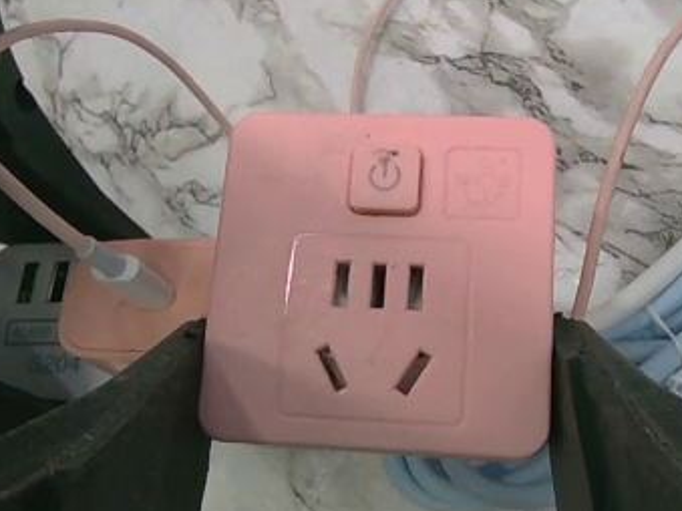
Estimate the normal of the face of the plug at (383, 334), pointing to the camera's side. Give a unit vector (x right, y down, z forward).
(-0.18, -0.24, -0.96)
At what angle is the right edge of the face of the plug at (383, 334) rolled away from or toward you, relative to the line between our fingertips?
3 deg toward
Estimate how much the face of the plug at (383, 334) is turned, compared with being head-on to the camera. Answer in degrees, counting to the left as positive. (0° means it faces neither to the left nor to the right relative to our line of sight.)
7
